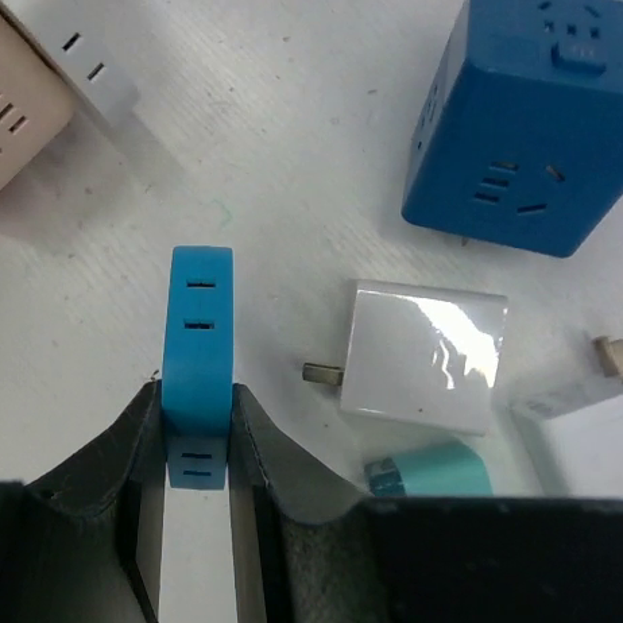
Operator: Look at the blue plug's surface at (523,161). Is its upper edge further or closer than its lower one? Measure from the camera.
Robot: closer
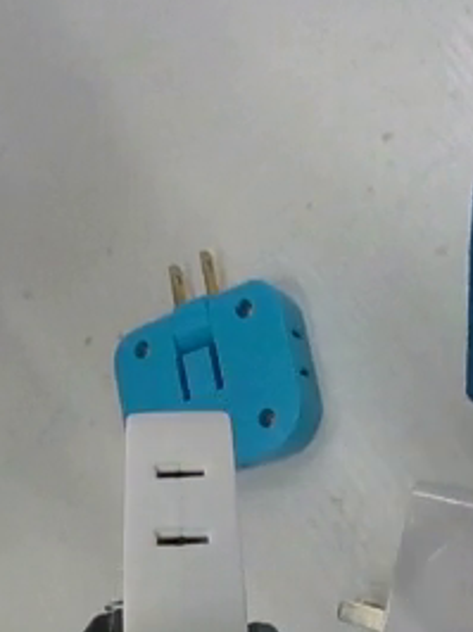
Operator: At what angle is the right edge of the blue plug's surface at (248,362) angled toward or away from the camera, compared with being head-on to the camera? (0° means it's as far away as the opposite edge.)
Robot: toward by 29 deg
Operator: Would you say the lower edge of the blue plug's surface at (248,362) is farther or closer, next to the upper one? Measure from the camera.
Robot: closer
